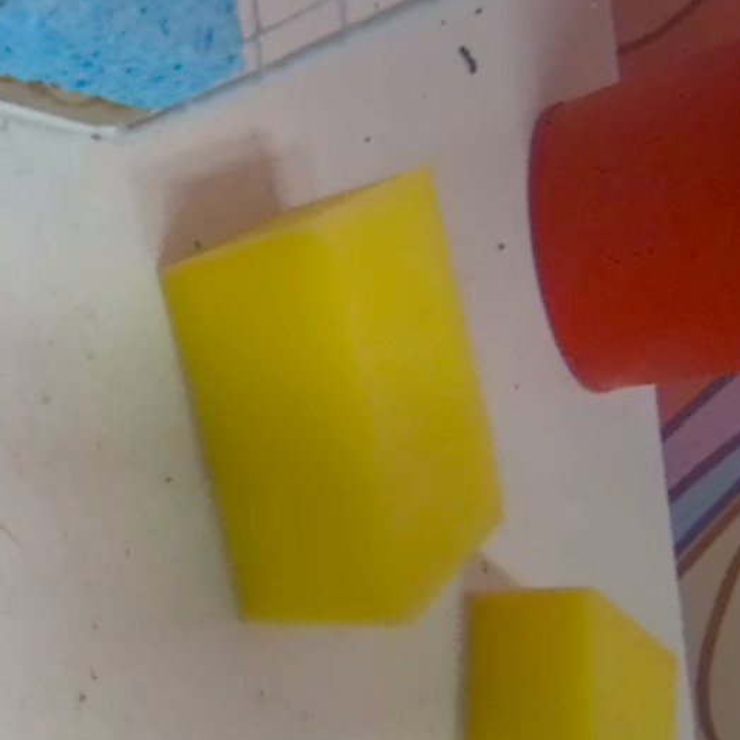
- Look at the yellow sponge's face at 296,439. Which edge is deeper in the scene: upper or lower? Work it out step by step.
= Normal (right, down, forward): x=-0.21, y=0.19, z=-0.96
Result: Lower.
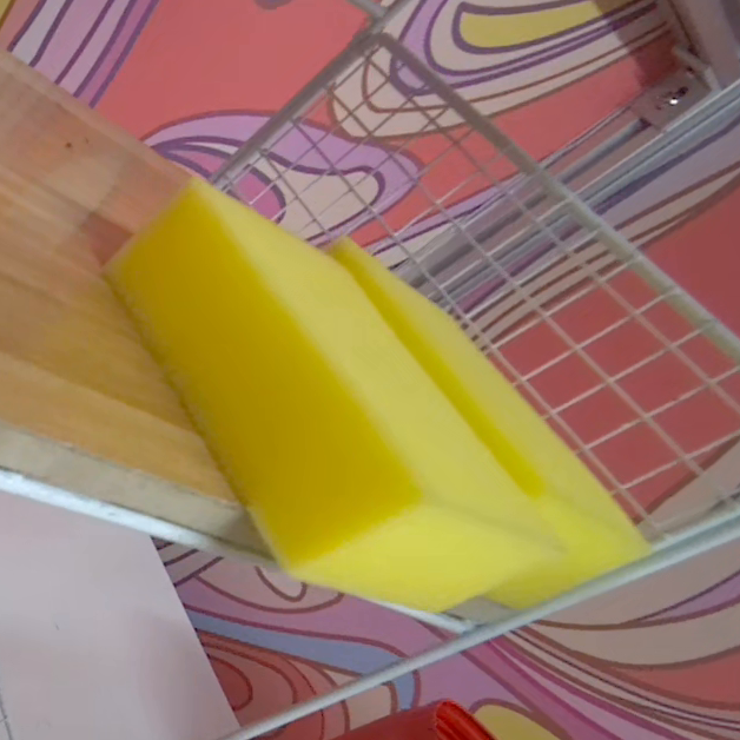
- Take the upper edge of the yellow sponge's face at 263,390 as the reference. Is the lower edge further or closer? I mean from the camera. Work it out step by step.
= Normal (right, down, forward): x=-0.36, y=-0.28, z=-0.89
Result: Closer.
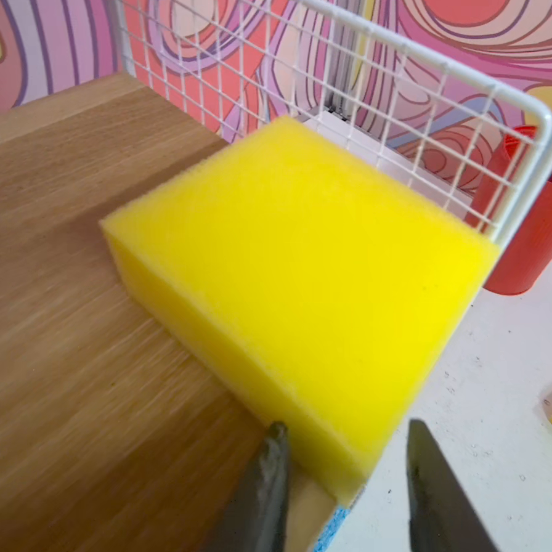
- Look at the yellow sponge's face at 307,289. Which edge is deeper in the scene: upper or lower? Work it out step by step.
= Normal (right, down, forward): x=0.02, y=-0.59, z=-0.81
Result: Upper.
